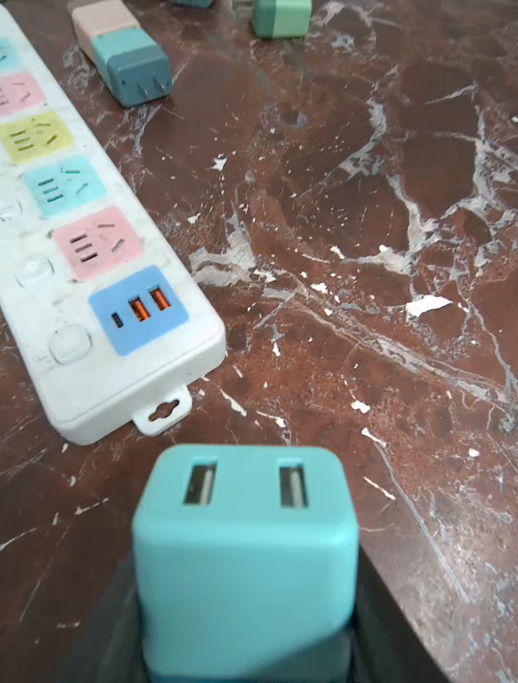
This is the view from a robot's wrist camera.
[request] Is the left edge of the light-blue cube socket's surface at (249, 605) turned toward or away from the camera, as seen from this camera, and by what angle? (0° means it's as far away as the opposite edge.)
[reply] 3 degrees away from the camera.
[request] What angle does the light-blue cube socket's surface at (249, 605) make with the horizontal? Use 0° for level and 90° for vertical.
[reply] 42 degrees.
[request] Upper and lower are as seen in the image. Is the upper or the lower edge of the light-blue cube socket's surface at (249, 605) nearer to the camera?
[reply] The upper edge.
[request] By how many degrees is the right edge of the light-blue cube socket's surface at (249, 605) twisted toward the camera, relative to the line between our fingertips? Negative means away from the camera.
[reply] 2
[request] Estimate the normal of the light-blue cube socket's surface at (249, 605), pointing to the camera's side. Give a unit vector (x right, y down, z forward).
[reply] (-0.02, 0.24, -0.97)
